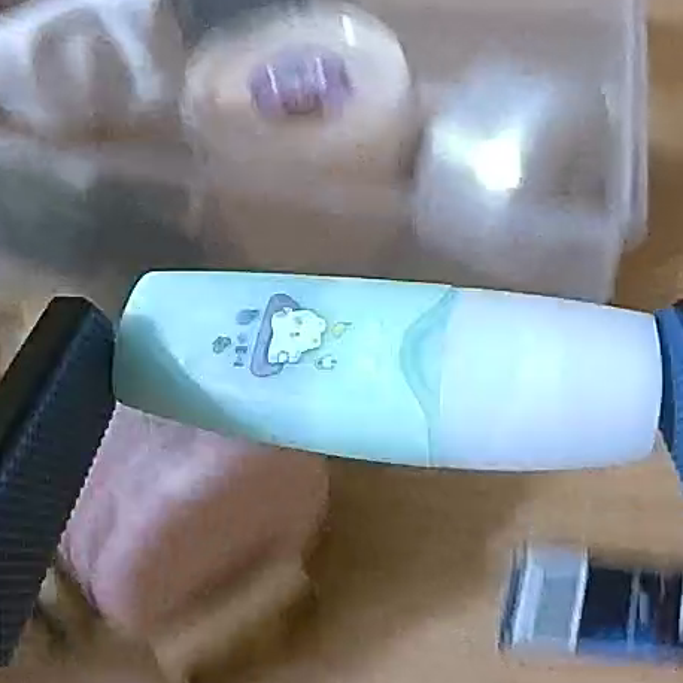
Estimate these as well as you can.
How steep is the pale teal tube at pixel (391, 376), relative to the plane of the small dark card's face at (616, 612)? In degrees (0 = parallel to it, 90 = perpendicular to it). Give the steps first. Ends: left (114, 337); right (670, 397)
Axis, right to left (right, down, forward): (-0.98, -0.12, 0.13)
Other normal: (-0.09, -0.61, -0.79)
Result: 3°
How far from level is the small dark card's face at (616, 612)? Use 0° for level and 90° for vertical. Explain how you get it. Normal (right, down, forward): (-0.09, -0.61, -0.79)
Up: (-0.09, -0.63, -0.77)
Result: 2°
